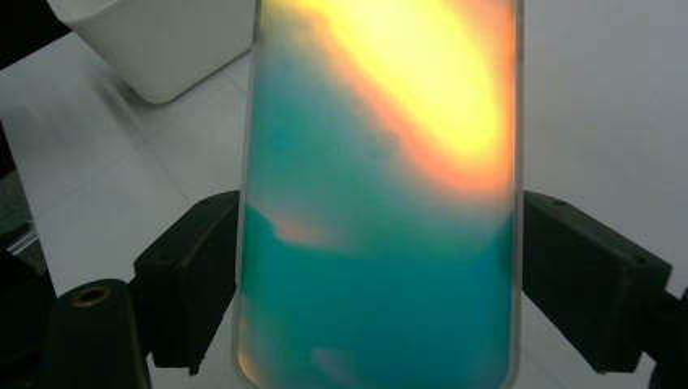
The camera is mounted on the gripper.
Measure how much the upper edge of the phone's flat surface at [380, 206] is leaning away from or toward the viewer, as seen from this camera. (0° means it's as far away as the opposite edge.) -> 0°.
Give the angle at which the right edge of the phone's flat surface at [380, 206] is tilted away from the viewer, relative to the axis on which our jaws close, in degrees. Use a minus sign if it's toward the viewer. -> 1
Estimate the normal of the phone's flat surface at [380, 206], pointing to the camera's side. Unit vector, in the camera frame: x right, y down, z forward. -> [0.02, -0.04, -1.00]
